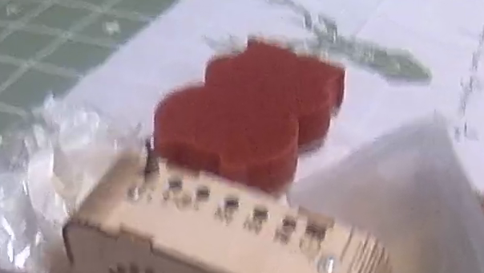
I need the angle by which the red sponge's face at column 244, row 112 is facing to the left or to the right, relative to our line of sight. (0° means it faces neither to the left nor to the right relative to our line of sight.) right by 5 deg
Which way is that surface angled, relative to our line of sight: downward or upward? up
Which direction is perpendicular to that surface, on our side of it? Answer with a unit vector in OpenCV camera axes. x=0.05, y=-0.77, z=-0.64
